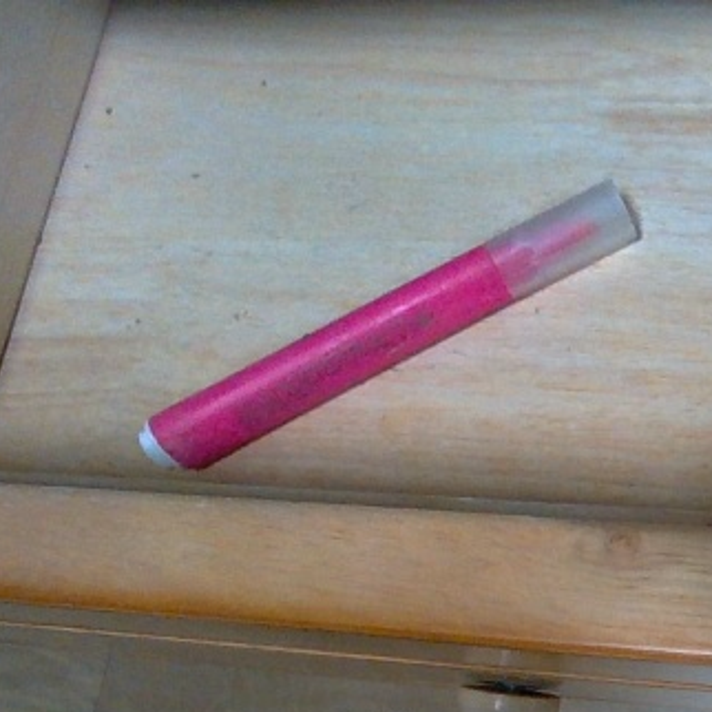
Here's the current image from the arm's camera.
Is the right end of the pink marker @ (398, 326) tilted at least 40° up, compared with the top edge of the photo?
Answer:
no
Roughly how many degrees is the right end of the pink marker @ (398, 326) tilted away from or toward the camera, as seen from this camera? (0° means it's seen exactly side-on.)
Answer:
6° toward
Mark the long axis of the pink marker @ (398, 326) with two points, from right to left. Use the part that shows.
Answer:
(627, 206) and (149, 458)
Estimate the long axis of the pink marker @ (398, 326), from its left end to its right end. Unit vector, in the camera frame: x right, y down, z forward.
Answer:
x=0.86, y=-0.49, z=-0.14
